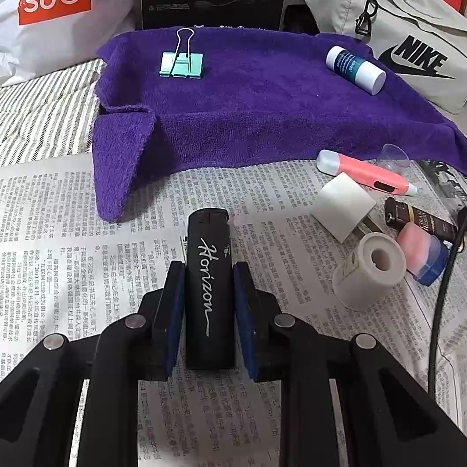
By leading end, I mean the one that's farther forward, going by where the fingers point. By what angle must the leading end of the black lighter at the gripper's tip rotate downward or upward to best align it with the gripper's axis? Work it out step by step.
Ends: upper (208,207); lower (209,370)
Axis, lower to upper (right, down, forward): (-0.05, -0.90, 0.43)
Fingers: (-0.10, -0.38, 0.92)
Result: turn it 42 degrees down
